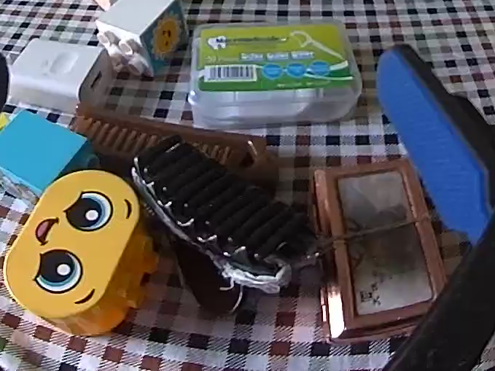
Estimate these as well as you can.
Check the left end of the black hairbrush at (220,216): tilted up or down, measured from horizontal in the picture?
up
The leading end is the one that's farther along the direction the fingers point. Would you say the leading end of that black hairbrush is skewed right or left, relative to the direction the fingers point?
left
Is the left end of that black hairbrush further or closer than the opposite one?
further
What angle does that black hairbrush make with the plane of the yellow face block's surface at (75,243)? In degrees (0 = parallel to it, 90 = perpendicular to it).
9°
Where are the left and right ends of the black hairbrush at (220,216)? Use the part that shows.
(140,152) and (305,273)
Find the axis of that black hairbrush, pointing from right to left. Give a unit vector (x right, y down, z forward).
[-0.72, -0.50, 0.48]
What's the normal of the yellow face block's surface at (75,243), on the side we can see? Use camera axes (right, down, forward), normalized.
[-0.02, -0.49, -0.87]
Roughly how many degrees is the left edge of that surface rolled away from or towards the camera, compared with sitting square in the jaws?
away by 7°
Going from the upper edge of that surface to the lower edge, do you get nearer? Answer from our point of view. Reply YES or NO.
YES
